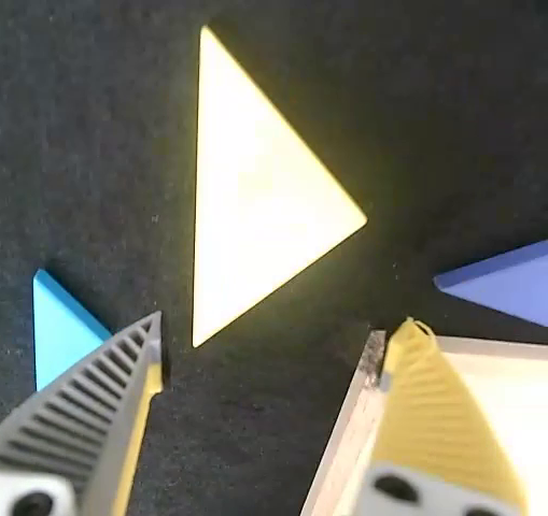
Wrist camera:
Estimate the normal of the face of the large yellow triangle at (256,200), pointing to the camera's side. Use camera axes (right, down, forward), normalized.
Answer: (0.12, 0.51, -0.85)
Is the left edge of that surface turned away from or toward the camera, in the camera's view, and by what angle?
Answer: 6° toward
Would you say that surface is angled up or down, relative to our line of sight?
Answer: down
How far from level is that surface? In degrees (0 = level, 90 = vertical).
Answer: 1°
